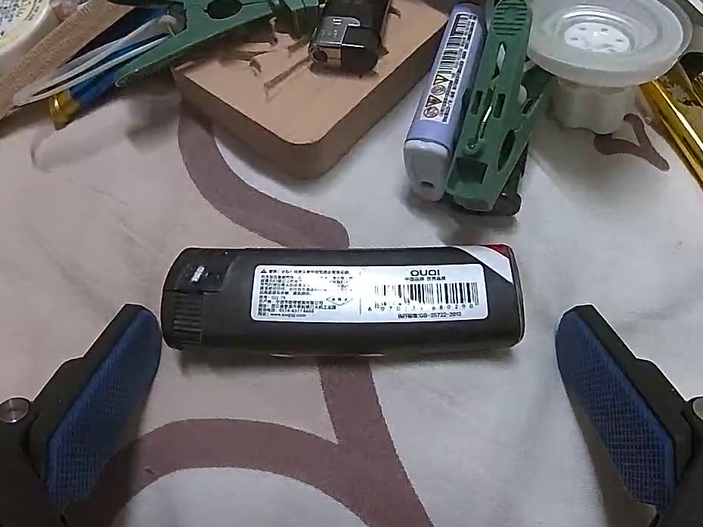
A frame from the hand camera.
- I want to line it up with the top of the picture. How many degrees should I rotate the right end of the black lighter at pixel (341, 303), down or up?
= Turn it 1 degree down.
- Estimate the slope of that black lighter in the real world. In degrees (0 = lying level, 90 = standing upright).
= 1 degree.
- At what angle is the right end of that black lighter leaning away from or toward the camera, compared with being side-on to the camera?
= 3 degrees toward.
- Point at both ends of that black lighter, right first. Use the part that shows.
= (524, 295) and (159, 299)
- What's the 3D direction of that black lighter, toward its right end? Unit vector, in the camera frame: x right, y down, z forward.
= x=1.00, y=-0.02, z=-0.02
